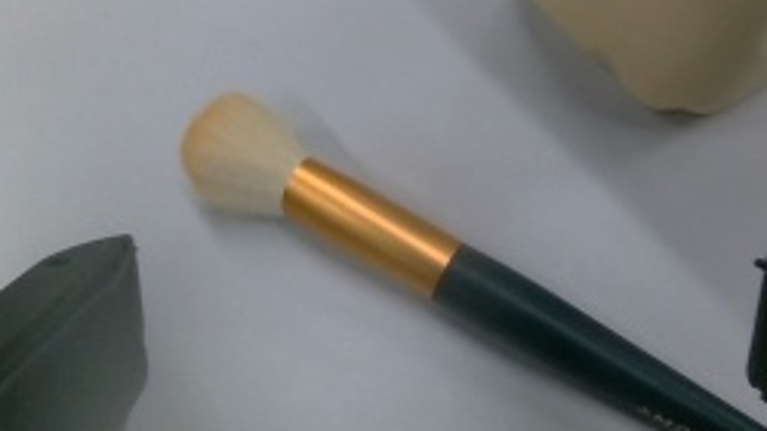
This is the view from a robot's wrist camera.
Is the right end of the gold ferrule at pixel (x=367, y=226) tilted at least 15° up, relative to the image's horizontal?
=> No
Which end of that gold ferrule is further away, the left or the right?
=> Left
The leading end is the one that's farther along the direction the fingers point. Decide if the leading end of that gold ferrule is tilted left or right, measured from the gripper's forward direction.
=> Left
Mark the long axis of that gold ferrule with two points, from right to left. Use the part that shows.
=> (x=444, y=271) and (x=290, y=181)
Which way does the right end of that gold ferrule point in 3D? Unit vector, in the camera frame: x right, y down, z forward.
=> [0.85, 0.50, -0.18]
